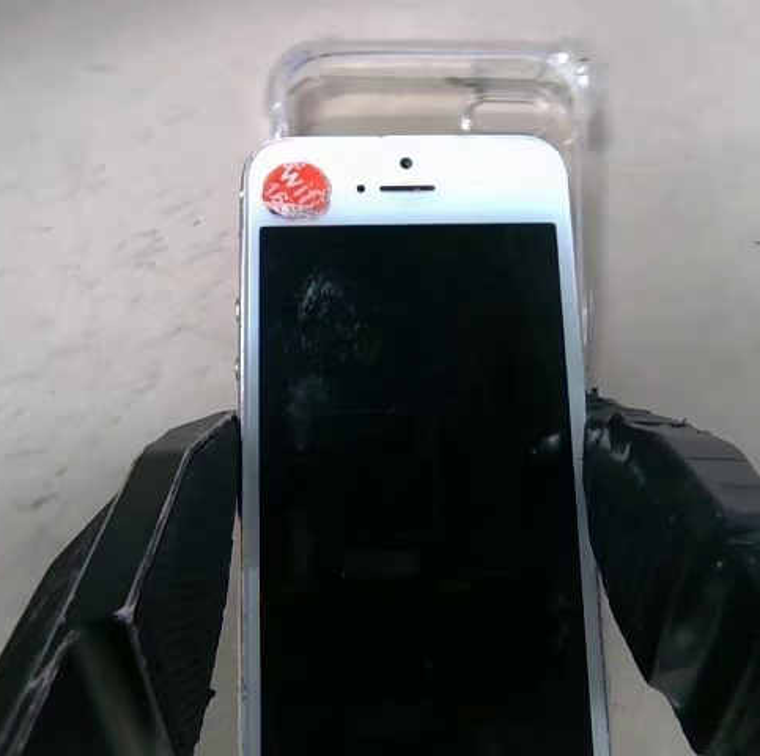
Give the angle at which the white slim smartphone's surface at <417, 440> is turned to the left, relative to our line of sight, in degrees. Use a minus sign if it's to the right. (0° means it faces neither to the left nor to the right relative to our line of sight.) -6
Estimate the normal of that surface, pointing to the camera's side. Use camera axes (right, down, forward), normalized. (0.05, -0.20, -0.98)
